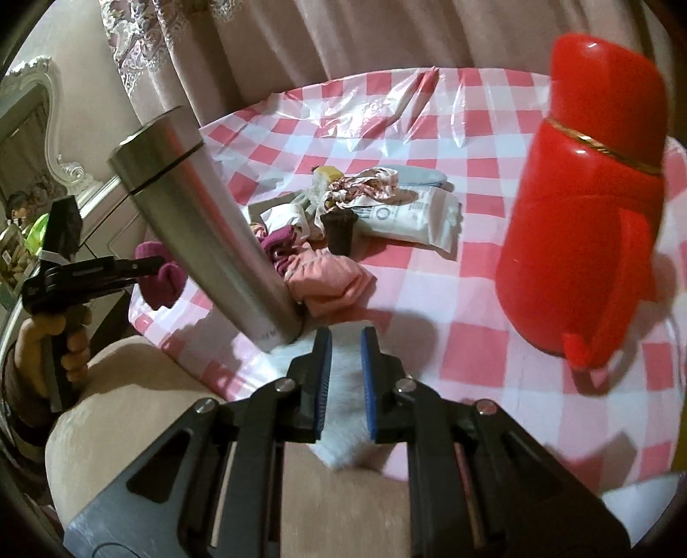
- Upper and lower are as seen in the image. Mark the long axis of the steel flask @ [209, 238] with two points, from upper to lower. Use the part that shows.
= [145, 124] and [289, 344]
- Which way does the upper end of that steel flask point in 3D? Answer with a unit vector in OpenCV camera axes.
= [-0.24, -0.65, -0.72]
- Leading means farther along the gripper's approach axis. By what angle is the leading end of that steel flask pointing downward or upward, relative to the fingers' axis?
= 59 degrees down.
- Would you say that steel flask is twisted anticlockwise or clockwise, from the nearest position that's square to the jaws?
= Anticlockwise.
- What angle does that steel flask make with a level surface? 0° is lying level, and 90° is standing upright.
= 89 degrees.
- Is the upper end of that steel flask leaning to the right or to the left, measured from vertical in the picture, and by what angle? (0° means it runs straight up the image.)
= 33 degrees left.
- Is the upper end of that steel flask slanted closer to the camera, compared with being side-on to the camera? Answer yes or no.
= Yes.
